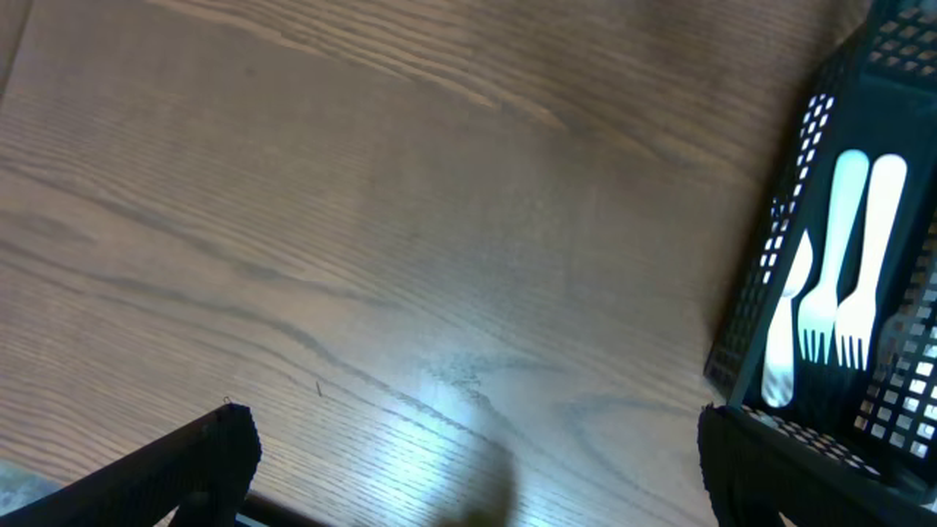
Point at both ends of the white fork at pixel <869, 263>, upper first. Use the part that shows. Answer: <893, 154> and <847, 366>
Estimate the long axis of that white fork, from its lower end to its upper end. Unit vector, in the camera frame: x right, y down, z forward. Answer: [0.21, -0.98, -0.01]
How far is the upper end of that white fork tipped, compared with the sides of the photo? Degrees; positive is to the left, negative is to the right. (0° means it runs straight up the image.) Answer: -12
